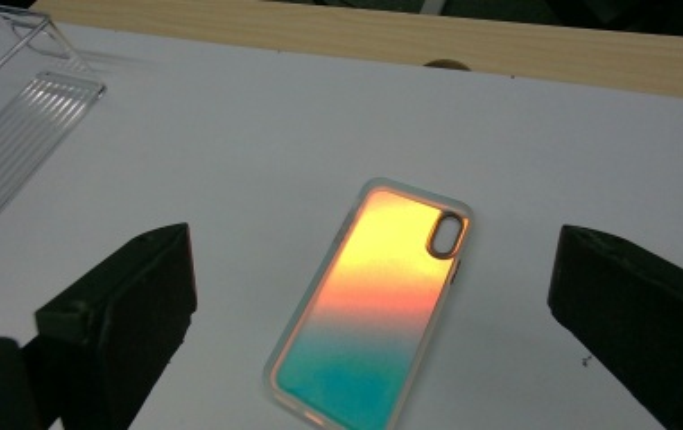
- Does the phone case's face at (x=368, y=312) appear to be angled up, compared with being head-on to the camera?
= Yes.
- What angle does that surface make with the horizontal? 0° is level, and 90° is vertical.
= 0 deg.
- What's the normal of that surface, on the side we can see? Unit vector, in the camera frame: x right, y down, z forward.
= x=-0.16, y=-0.47, z=-0.87
